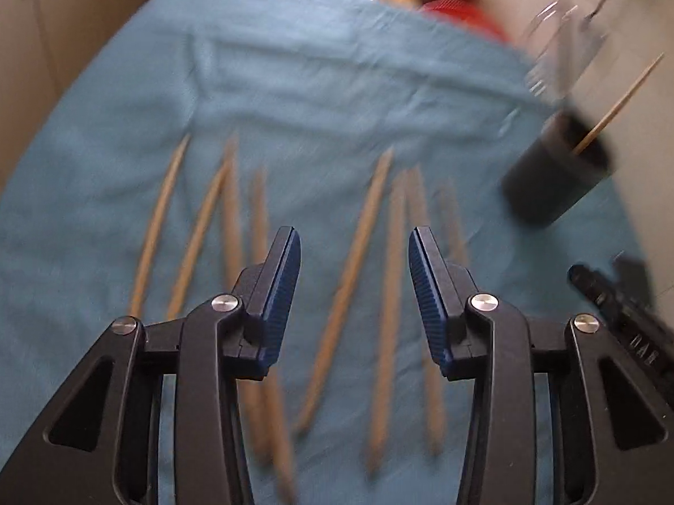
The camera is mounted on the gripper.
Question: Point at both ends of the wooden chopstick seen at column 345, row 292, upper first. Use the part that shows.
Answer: column 387, row 146 and column 300, row 433

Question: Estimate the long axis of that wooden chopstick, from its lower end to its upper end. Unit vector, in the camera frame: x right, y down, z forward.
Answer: (0.28, -0.85, 0.45)

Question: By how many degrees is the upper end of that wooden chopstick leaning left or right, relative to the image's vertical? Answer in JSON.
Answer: {"direction": "right", "degrees": 17}

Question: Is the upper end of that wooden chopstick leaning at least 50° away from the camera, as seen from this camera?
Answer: no

